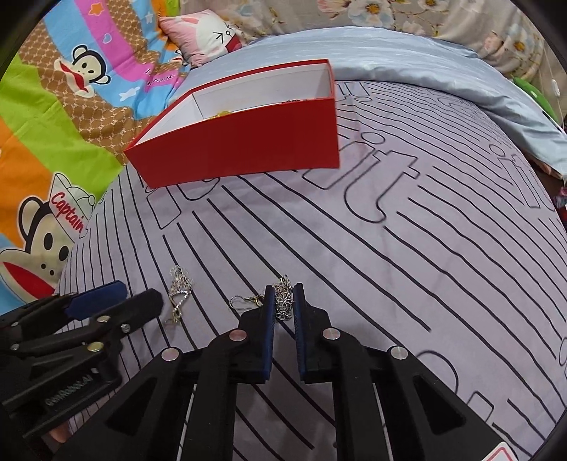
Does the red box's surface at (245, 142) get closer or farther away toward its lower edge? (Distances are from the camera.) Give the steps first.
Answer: Normal (right, down, forward): (-0.13, 0.84, -0.53)
Result: Farther away.
